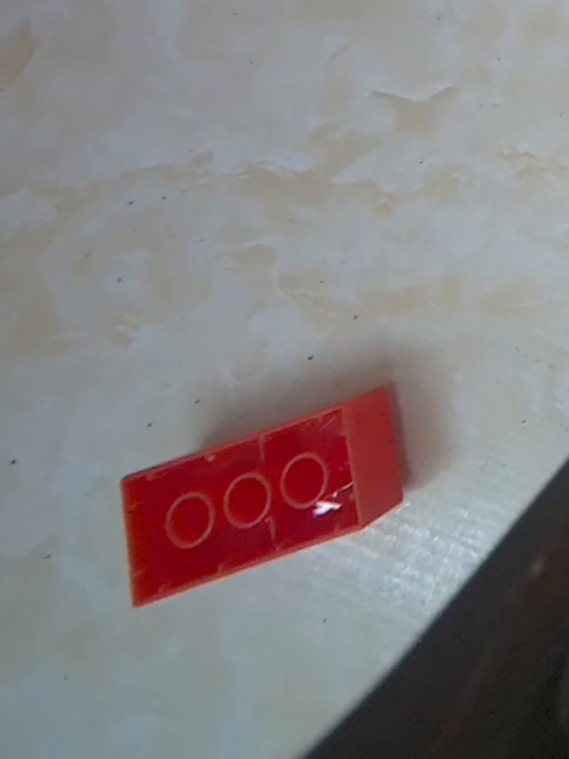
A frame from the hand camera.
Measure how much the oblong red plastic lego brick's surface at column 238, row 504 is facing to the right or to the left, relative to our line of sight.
37° left

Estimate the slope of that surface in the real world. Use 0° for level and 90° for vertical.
1°

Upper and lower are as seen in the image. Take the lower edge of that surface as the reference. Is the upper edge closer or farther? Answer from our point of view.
closer

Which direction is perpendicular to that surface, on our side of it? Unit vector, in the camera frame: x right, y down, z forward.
x=-0.57, y=0.14, z=-0.81

